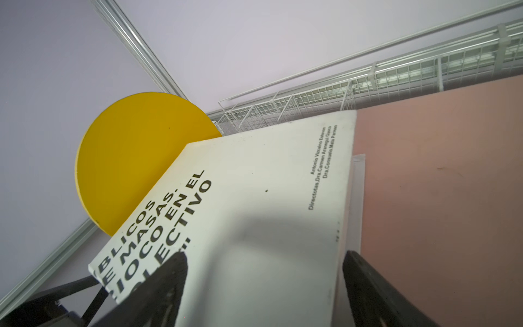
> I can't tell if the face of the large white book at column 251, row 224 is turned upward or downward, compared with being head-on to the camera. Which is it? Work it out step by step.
Normal (right, down, forward): (-0.49, -0.61, -0.62)
Result: Upward.
